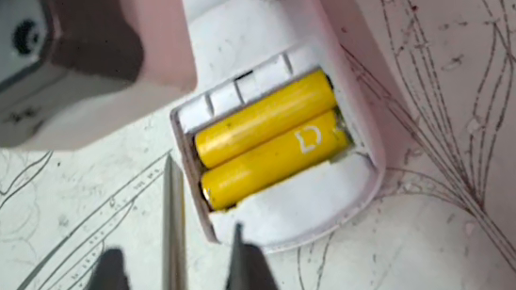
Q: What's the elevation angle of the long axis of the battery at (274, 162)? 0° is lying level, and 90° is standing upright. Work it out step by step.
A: Ends: right (343, 127); left (205, 196)
Axis, left to right (right, down, forward): (0.88, -0.42, -0.21)
Up: (-0.30, -0.09, -0.95)
Result: 1°.
